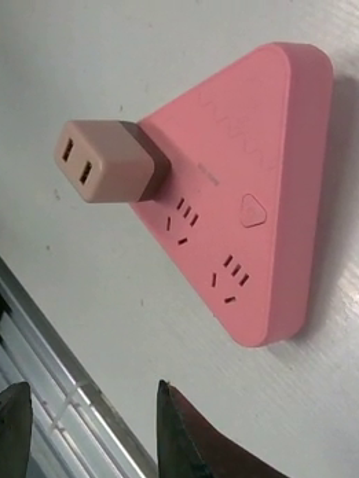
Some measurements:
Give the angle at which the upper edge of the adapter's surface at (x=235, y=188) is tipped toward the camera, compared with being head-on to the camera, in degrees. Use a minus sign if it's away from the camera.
4
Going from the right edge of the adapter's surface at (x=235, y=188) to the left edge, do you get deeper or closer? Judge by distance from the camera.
deeper
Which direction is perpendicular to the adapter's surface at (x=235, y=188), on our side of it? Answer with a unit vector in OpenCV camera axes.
(-0.71, 0.12, -0.69)
